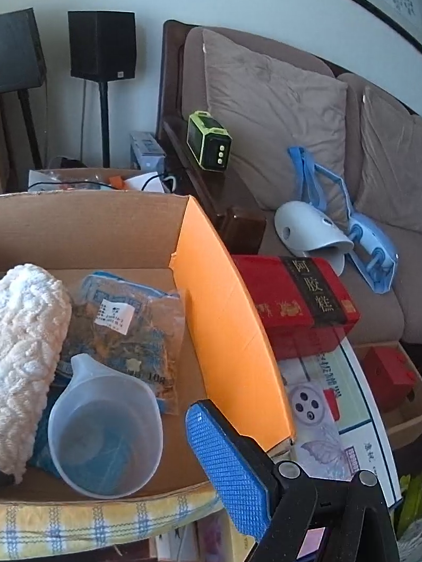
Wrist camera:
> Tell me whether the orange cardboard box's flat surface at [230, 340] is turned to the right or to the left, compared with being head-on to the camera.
To the left.
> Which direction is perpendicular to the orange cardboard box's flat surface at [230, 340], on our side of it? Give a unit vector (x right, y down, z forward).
x=-0.91, y=-0.03, z=-0.41
